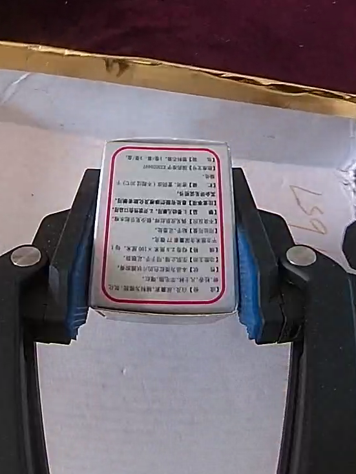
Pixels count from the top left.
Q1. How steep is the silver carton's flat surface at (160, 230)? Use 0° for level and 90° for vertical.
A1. 8°

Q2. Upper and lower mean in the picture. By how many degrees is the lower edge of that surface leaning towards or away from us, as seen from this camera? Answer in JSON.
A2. {"direction": "towards", "degrees": 17}

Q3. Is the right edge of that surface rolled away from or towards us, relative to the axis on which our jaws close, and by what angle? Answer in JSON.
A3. {"direction": "away", "degrees": 1}

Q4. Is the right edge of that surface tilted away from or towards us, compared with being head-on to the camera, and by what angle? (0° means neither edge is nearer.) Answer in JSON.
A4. {"direction": "away", "degrees": 2}

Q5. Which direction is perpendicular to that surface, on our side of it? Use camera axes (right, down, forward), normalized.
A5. x=0.07, y=-0.28, z=-0.96

